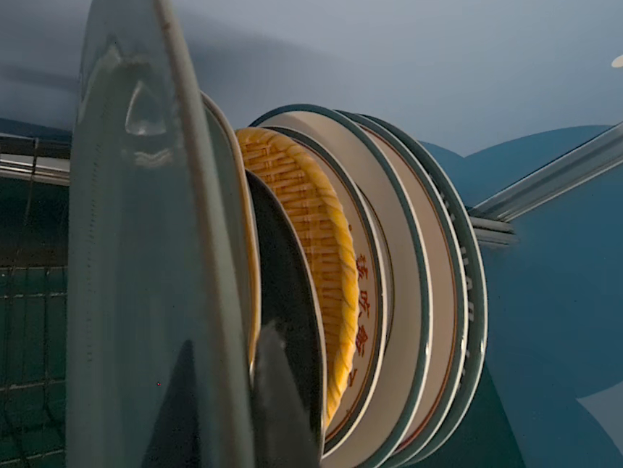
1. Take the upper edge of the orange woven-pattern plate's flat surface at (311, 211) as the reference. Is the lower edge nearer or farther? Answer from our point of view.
Nearer.
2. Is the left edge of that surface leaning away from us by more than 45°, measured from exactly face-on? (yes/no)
No.
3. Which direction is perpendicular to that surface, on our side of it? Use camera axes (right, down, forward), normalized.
x=-0.50, y=-0.19, z=-0.84
